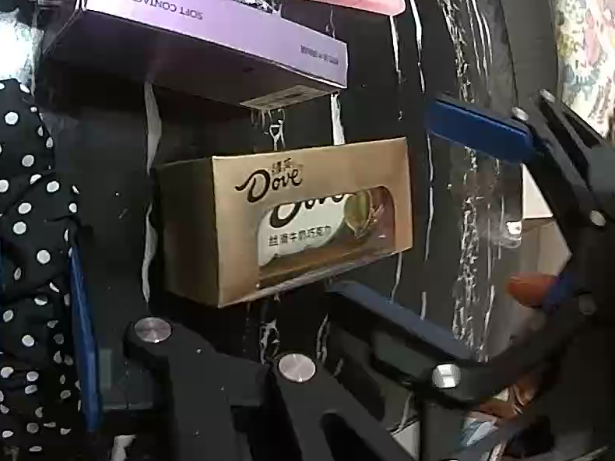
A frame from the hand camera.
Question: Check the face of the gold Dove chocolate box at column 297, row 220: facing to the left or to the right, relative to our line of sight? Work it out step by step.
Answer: Normal (right, down, forward): x=0.68, y=0.10, z=-0.73
Result: To the right.

